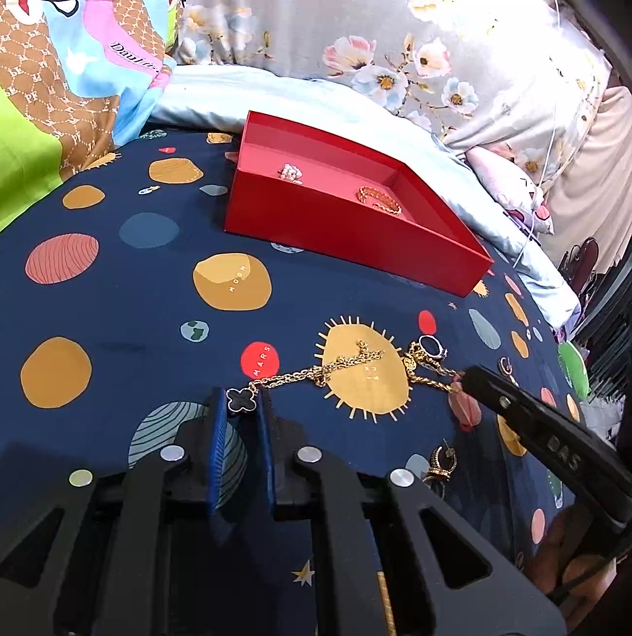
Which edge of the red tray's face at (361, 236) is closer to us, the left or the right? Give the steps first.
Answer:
Normal (right, down, forward): (0.11, 0.76, -0.64)
Result: The left edge.
